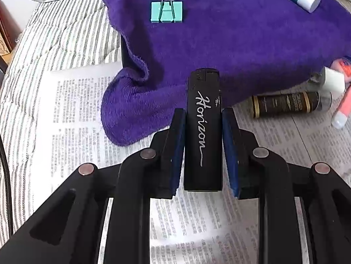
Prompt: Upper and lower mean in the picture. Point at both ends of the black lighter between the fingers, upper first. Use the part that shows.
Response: (203, 68) and (203, 191)

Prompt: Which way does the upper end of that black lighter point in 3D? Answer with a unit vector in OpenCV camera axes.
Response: x=0.06, y=-0.97, z=0.24

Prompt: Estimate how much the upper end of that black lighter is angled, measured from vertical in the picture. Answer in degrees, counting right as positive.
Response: 0

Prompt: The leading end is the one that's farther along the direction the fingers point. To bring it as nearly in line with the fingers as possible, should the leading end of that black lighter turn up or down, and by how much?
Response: turn it down by 41°

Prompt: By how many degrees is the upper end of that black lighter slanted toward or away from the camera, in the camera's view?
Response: away from the camera by 16°

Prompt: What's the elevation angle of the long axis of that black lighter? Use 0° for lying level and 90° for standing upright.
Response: 5°

